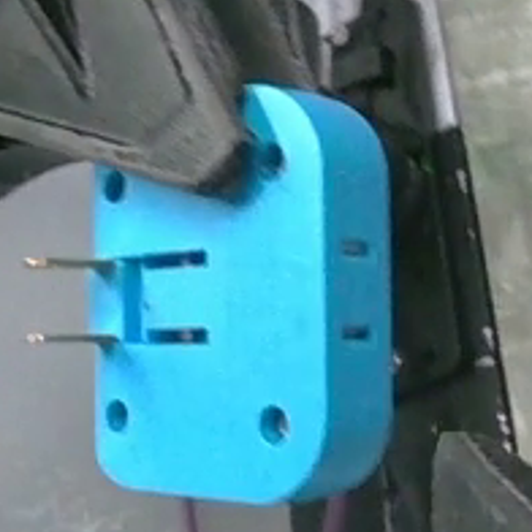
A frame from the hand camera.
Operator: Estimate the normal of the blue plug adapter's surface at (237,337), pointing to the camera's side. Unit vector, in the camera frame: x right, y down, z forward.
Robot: [-0.67, -0.06, -0.74]
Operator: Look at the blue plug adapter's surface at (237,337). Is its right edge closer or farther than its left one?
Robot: Closer.
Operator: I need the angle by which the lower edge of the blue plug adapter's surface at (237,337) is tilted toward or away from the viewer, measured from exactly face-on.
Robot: Toward by 1°.
